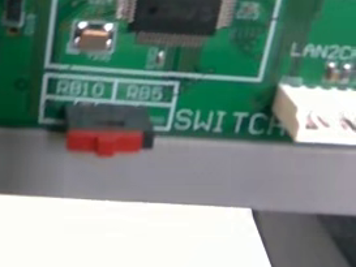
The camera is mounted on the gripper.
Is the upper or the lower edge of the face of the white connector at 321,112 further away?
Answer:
upper
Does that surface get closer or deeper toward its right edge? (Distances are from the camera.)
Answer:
deeper
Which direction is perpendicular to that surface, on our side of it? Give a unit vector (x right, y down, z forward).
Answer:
[0.36, -0.35, -0.86]
